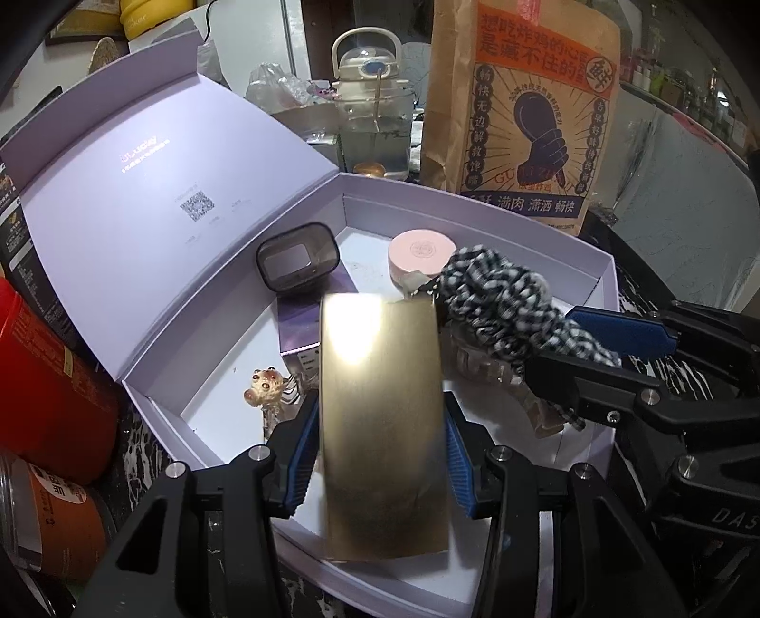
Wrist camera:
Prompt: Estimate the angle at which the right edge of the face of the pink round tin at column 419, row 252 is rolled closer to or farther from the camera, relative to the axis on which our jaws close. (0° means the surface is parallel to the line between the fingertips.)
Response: 4° closer

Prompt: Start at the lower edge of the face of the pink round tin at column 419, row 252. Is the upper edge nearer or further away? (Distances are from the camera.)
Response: Further away

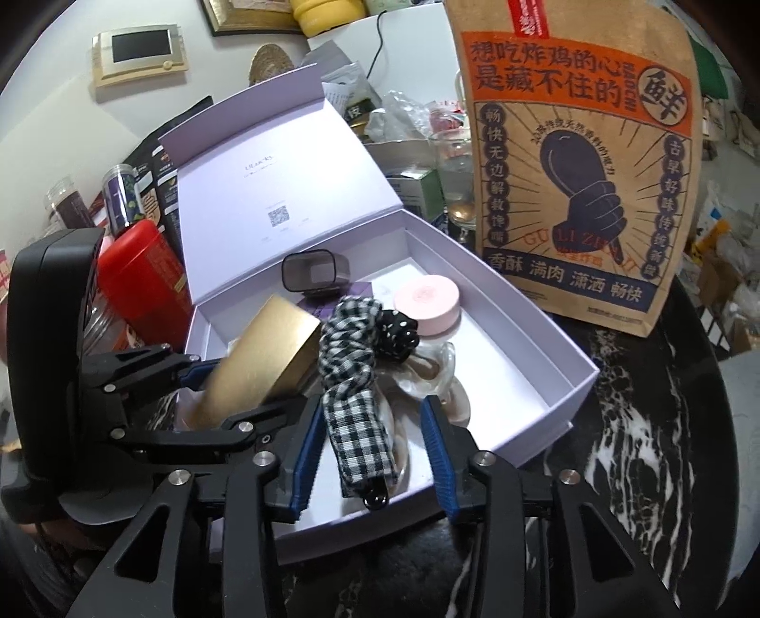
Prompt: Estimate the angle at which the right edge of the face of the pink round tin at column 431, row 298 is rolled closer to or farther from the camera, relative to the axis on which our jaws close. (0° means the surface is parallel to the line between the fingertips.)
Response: 15° closer

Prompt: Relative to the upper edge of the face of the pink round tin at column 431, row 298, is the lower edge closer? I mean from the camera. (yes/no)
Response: Yes

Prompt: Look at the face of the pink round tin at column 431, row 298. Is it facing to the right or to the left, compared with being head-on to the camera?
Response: Left

